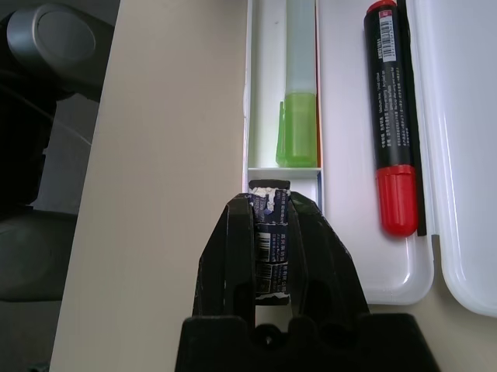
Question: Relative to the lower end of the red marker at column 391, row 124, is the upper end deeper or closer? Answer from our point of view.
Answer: deeper

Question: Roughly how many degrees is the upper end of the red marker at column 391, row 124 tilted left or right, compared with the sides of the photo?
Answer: 5° left

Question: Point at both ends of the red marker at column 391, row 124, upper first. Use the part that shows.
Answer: column 380, row 0 and column 400, row 236

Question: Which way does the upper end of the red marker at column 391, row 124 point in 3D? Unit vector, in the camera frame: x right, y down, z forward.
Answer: x=0.00, y=-0.99, z=0.16

